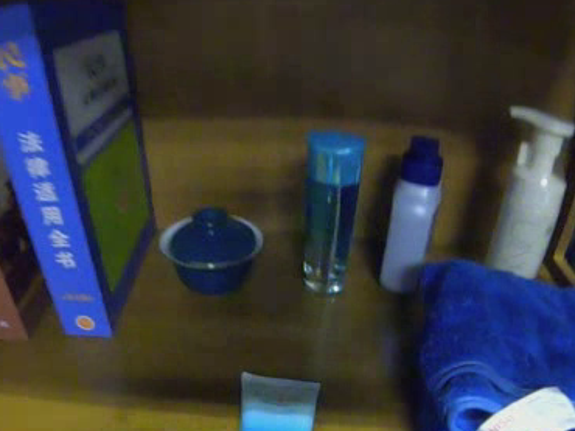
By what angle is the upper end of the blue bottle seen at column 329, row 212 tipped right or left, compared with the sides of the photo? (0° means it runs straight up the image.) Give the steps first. Ends: upper column 335, row 131; lower column 321, row 294
Result: 5 deg right
